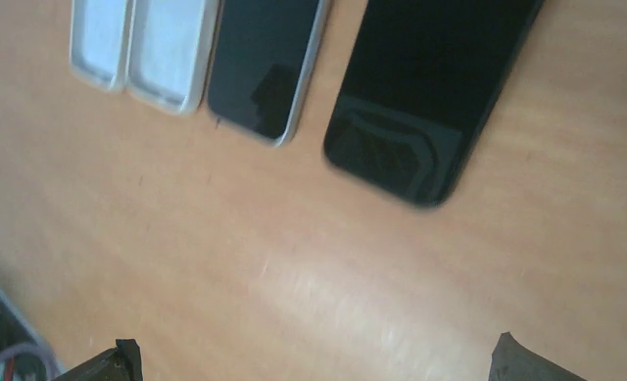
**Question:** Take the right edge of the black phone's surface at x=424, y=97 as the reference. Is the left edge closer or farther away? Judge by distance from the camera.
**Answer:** farther away

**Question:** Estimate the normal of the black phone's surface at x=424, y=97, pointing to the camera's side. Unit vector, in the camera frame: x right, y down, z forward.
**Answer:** (-0.57, 0.07, -0.82)

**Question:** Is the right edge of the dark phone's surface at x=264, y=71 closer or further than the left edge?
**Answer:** closer

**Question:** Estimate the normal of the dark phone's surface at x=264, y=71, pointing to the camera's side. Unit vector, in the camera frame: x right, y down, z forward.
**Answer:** (-0.57, 0.06, -0.82)

